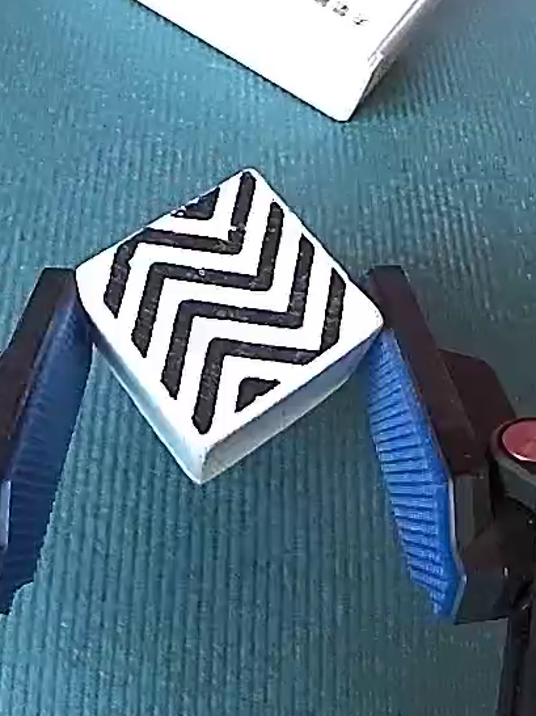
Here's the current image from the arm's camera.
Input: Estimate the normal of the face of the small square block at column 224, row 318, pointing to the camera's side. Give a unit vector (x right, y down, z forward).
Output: (0.06, -0.32, -0.94)
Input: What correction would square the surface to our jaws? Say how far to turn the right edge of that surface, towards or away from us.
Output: 0 degrees
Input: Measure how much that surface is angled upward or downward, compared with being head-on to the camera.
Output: upward by 22 degrees
